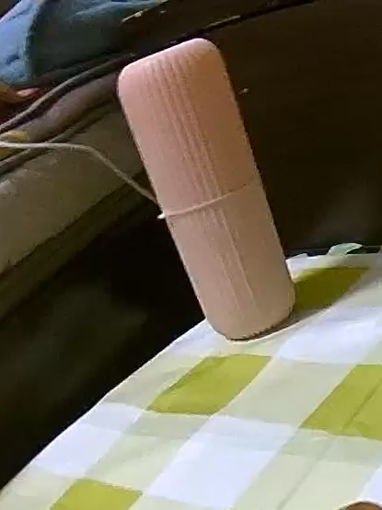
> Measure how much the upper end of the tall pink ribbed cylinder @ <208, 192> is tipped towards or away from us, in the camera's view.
11° towards us.
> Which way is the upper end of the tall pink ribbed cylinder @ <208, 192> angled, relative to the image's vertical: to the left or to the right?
To the left.
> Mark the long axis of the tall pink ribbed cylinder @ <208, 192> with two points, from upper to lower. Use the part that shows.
<160, 50> and <261, 336>
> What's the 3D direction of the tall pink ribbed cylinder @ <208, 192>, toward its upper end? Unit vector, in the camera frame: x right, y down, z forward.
[-0.37, -0.89, -0.26]
